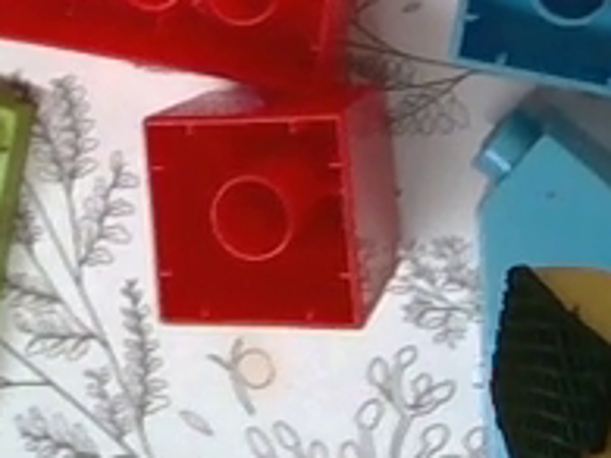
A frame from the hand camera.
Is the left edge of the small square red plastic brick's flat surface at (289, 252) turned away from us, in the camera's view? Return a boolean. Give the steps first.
Normal (right, down, forward): (-0.16, 0.16, -0.97)
Result: True
